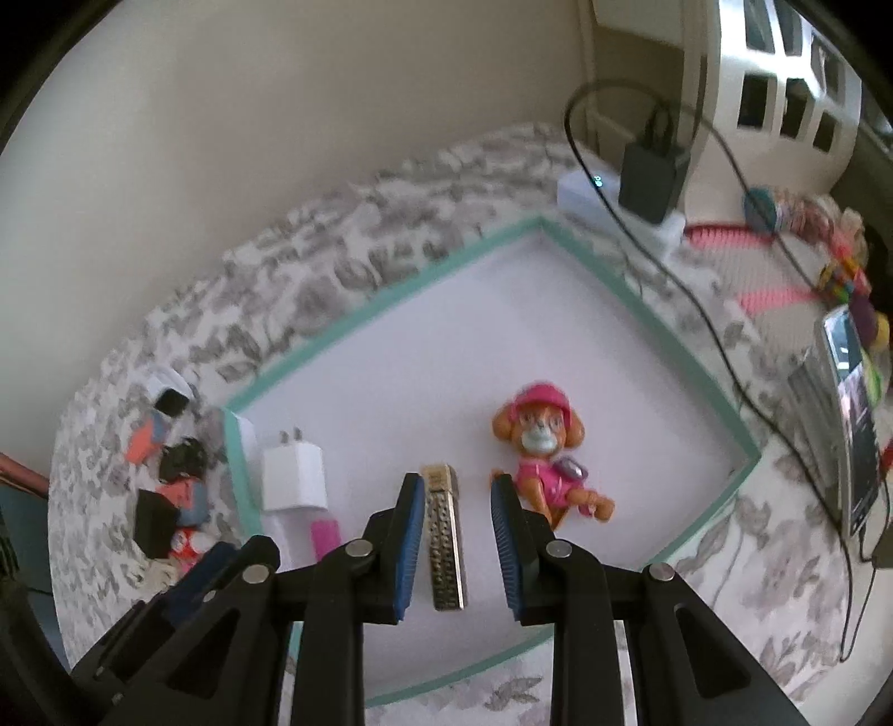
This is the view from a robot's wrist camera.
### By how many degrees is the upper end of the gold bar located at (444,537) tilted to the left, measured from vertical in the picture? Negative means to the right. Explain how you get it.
Ends: upper (440,464); lower (449,610)
Result: 3

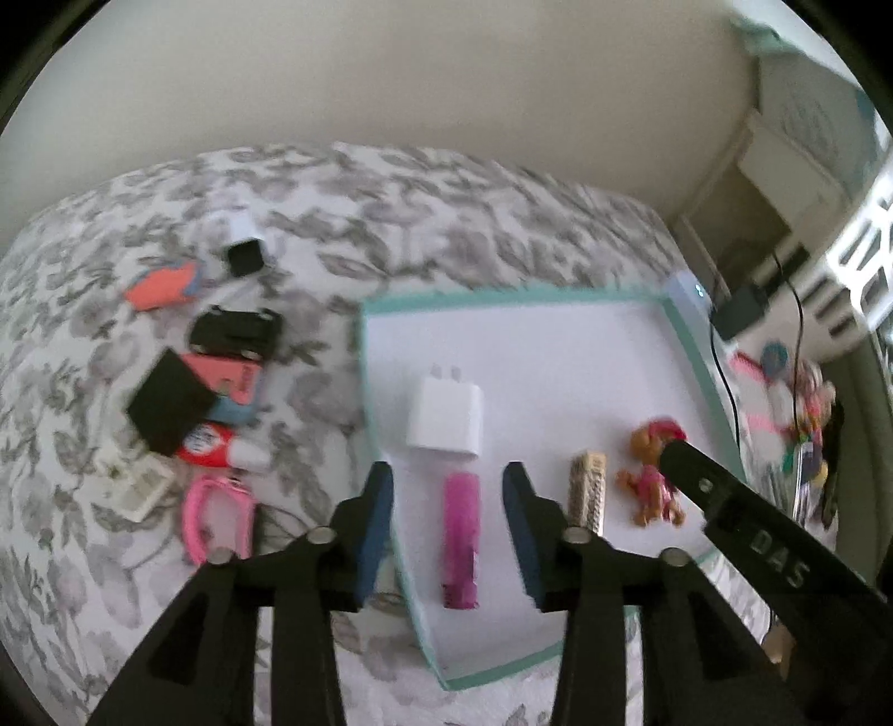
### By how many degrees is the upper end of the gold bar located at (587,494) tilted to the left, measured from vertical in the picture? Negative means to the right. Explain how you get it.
Ends: upper (587,451); lower (585,536)
Result: -1

